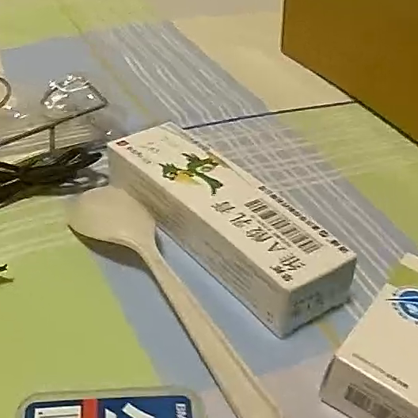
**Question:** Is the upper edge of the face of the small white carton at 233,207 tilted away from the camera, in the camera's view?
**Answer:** yes

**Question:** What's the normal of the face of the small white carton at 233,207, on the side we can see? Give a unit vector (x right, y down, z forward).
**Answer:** x=0.04, y=-0.81, z=-0.59

